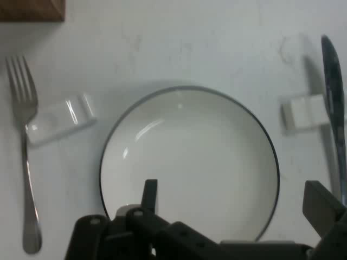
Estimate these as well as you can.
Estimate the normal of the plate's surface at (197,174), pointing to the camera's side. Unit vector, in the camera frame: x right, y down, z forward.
[0.05, -0.06, -1.00]
